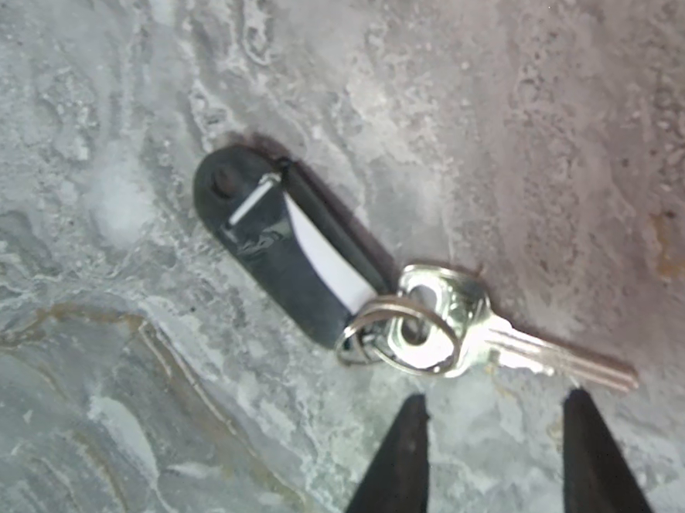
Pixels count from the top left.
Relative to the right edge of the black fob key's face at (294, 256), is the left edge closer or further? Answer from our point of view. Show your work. Normal (right, down, forward): x=-0.41, y=0.52, z=-0.75
Result: further
